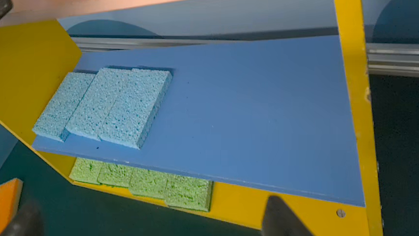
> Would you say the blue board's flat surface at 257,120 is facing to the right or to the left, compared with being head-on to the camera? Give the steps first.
Normal (right, down, forward): (-0.32, -0.52, -0.79)
Result: Left.
